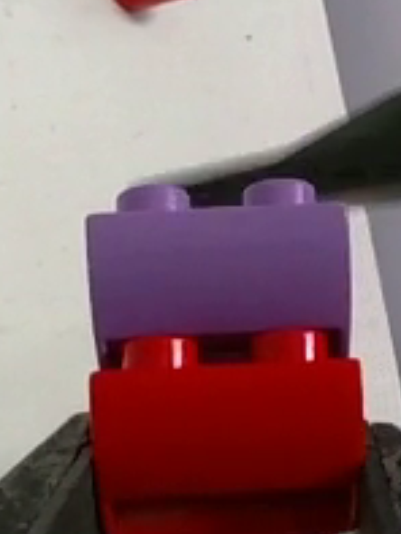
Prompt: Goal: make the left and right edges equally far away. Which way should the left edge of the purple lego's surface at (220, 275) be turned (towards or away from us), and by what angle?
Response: turn it towards us by 1 degree

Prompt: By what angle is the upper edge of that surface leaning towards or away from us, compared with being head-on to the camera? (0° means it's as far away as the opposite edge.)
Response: 0 degrees

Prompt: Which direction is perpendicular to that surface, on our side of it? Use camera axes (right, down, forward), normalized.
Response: x=-0.04, y=-0.01, z=-1.00

